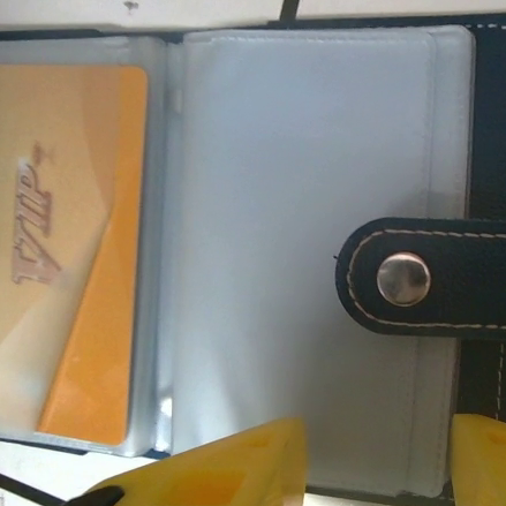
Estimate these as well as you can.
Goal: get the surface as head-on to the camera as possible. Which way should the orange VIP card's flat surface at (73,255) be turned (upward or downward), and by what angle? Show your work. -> Normal (right, down, forward): x=-0.46, y=-0.02, z=-0.89
Result: turn it 1 degree down
